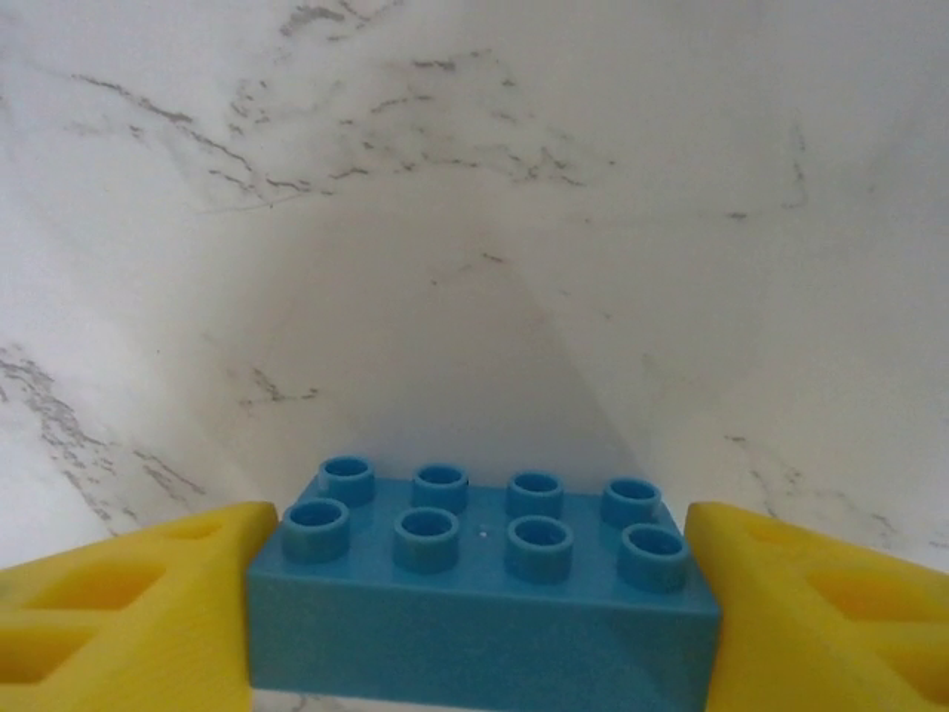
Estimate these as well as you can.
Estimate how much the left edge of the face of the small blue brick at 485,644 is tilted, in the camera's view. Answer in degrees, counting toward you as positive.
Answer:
-3
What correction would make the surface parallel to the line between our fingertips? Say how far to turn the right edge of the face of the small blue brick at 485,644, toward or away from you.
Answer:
turn it away from me by 2 deg
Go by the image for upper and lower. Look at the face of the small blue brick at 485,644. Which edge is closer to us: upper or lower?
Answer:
the upper edge
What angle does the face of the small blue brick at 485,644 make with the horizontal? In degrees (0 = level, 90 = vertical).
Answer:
4 deg
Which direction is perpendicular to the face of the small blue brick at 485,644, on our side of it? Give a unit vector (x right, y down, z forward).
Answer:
x=-0.05, y=0.18, z=-0.98
